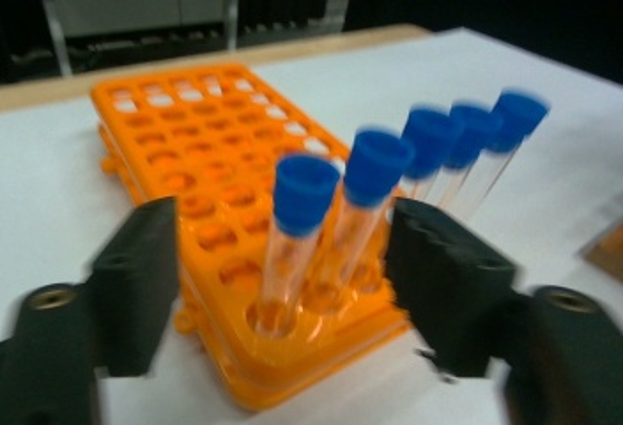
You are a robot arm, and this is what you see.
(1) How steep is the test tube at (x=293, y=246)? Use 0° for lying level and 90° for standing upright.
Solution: 86°
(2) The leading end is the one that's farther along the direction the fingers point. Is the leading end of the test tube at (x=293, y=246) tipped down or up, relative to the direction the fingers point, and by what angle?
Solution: 60° down
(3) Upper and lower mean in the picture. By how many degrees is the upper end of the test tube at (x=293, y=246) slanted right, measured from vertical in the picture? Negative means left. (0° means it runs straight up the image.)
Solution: 13
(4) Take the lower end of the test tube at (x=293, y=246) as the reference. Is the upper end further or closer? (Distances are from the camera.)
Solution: Closer
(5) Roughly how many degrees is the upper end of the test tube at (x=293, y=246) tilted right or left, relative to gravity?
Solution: 0°
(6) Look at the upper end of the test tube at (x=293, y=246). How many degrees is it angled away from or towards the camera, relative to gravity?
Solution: 4° towards
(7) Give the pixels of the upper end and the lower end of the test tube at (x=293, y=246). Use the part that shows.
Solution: (x=313, y=156) and (x=272, y=337)
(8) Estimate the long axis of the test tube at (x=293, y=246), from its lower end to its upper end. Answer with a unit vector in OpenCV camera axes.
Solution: x=0.17, y=-0.68, z=-0.71
